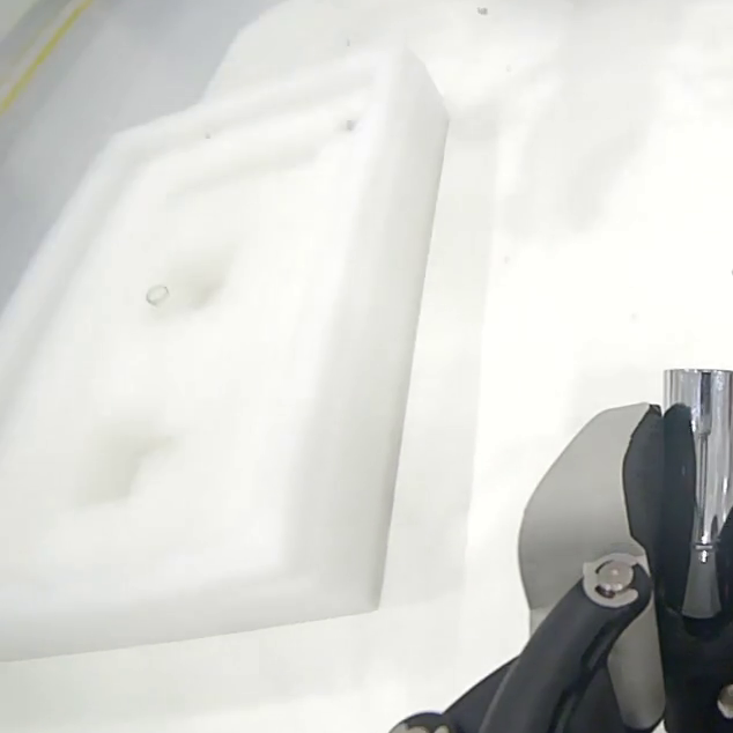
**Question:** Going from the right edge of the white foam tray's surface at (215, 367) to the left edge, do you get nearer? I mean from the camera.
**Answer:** no

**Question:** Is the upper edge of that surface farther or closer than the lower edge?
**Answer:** farther

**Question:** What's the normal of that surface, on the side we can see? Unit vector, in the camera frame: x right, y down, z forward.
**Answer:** x=-0.62, y=-0.54, z=-0.57

